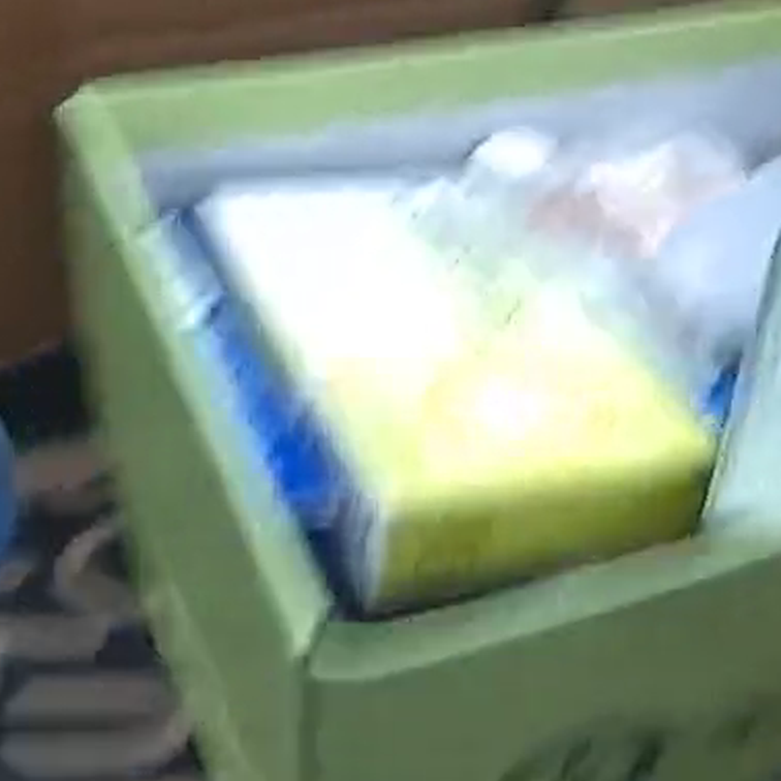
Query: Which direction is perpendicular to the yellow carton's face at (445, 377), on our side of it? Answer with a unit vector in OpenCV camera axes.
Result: (0.03, -0.83, -0.56)
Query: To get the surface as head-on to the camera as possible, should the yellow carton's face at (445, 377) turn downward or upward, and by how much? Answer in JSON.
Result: {"turn": "down", "degrees": 57}
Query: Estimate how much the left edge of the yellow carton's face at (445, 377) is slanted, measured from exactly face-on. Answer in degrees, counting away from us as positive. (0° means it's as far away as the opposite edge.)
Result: -5
